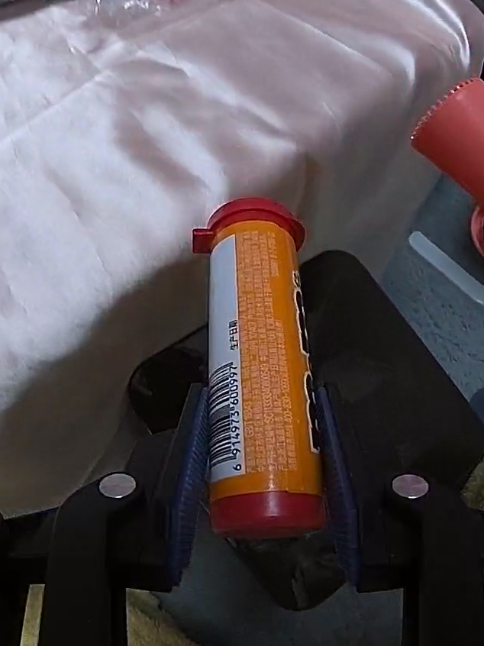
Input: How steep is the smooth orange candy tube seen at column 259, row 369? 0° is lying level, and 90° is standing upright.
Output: 15°
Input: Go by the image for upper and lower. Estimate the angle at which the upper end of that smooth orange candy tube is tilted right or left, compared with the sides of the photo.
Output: Left by 3°
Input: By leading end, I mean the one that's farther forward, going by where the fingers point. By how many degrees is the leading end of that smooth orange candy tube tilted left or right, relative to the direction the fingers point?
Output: Left by 3°
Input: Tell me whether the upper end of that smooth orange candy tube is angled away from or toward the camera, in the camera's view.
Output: Away from the camera
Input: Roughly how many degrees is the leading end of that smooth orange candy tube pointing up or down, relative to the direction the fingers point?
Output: Up by 33°
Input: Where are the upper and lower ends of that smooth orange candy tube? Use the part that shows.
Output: column 251, row 197 and column 268, row 539
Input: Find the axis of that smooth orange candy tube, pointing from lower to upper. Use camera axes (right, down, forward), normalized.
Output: x=-0.02, y=-0.81, z=0.59
